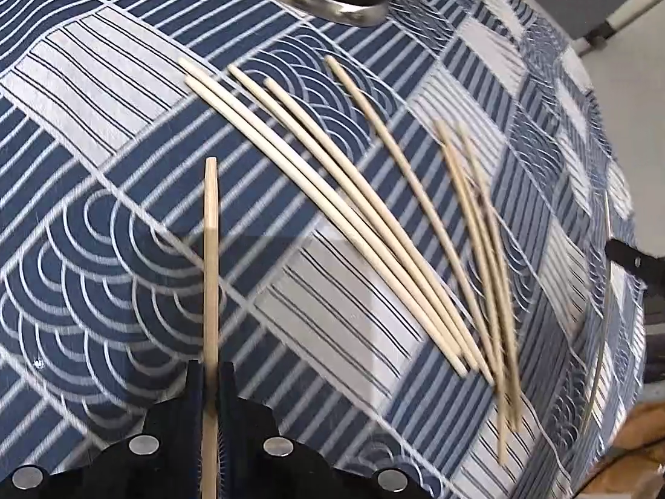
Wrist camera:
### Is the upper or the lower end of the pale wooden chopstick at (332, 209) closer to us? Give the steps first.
Ends: upper (178, 62); lower (462, 376)
Axis, lower to upper (right, down, forward): x=-0.66, y=-0.73, z=-0.19
Result: The upper end.

